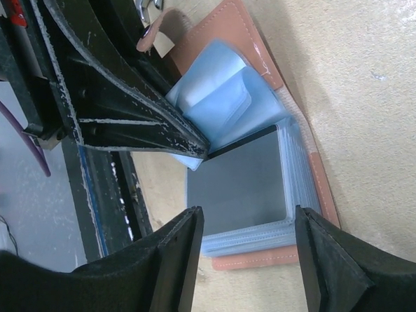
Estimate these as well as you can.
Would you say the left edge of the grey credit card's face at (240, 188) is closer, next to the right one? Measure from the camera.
No
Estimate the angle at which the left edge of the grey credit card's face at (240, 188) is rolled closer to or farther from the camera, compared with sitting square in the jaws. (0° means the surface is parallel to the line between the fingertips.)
Farther from the camera by 41 degrees
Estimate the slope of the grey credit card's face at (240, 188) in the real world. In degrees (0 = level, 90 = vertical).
13 degrees
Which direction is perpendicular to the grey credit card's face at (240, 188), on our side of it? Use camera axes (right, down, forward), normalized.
(-0.75, -0.15, -0.64)
